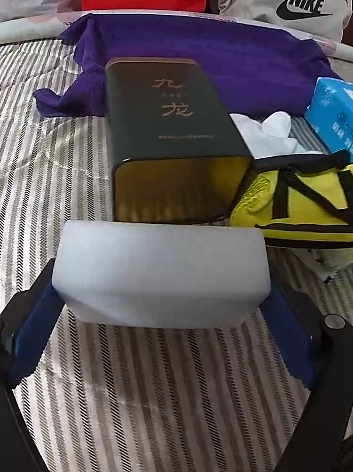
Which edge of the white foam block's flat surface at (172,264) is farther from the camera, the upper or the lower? the upper edge
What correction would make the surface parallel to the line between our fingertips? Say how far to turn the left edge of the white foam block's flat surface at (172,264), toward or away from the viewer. turn it 4 degrees away from the viewer
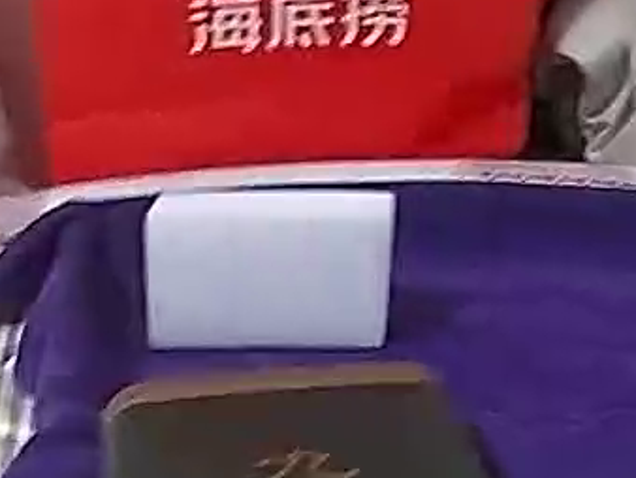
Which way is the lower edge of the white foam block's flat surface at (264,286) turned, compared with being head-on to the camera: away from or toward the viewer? away from the viewer
